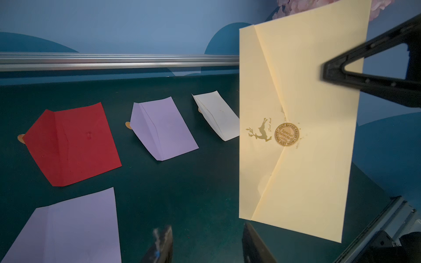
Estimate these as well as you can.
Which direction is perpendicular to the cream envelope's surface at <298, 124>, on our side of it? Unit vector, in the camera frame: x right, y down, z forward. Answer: [-0.38, 0.12, -0.92]
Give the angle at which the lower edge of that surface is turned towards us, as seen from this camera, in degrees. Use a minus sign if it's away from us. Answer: -5
